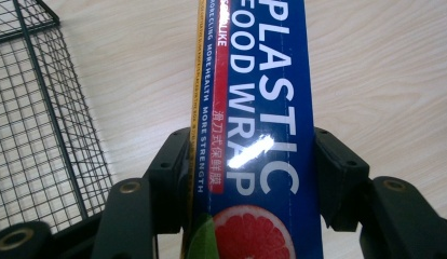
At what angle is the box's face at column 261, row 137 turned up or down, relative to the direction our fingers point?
up by 35°
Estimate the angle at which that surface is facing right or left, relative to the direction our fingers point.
right by 10°
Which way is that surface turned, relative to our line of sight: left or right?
right
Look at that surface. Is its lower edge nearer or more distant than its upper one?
nearer
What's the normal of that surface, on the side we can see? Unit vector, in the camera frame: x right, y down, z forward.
(0.14, -0.30, -0.94)
